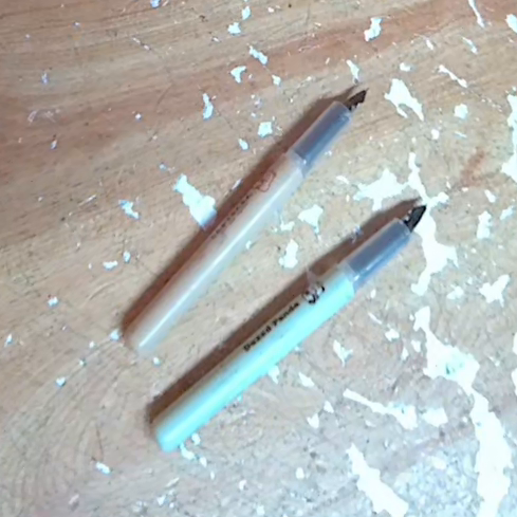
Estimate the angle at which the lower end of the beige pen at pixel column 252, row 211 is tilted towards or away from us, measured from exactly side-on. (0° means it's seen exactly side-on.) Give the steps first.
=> Ends: lower column 131, row 346; upper column 362, row 89
Axis, upper to lower (right, down, forward): [-0.69, 0.70, -0.19]
Result: towards by 13 degrees
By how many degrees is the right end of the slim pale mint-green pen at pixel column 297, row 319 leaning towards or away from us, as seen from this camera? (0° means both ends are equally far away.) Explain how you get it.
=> Ends: right column 426, row 209; left column 157, row 440
Axis, left to right (right, down, forward): [0.80, -0.55, 0.24]
Result: away by 15 degrees
